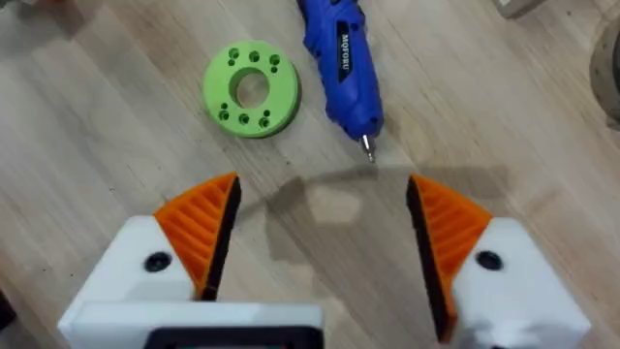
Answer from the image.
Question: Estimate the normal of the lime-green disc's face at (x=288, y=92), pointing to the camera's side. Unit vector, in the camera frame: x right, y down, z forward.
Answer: (-0.09, 0.03, -1.00)

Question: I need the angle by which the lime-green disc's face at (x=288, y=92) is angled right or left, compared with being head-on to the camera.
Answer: 8 degrees left

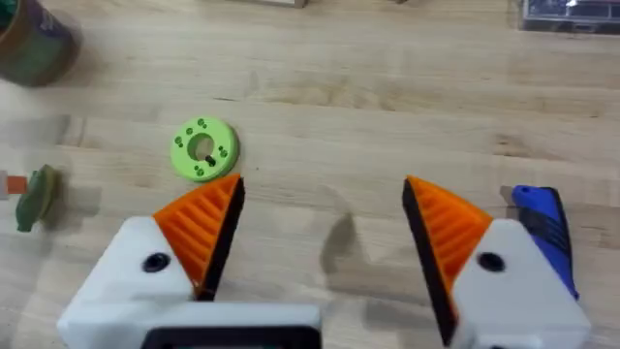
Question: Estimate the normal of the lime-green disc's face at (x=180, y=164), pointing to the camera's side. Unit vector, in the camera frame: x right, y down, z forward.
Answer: (-0.18, -0.21, -0.96)

